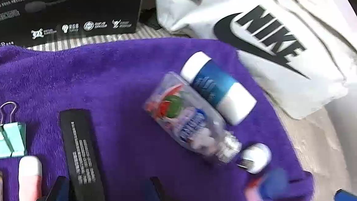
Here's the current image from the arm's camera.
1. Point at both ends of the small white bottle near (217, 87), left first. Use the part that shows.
(187, 60) and (246, 116)
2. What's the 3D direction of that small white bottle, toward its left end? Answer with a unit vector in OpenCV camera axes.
(-0.71, -0.67, 0.20)
